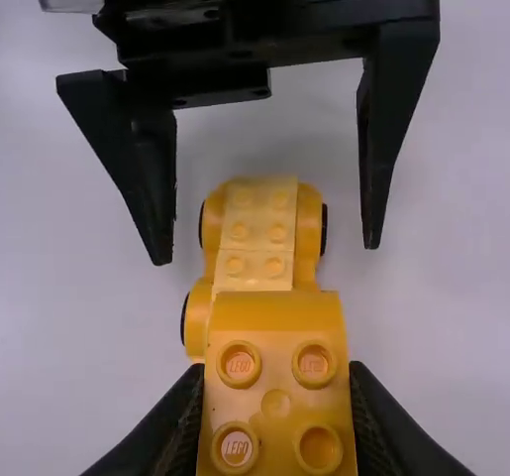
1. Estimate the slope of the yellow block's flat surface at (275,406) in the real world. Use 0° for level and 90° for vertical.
1°
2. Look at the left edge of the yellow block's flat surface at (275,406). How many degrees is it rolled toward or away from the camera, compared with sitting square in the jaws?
1° away
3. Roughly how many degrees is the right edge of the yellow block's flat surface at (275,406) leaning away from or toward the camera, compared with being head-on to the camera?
2° toward
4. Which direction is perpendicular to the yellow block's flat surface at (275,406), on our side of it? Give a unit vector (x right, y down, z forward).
x=-0.08, y=-0.45, z=-0.89
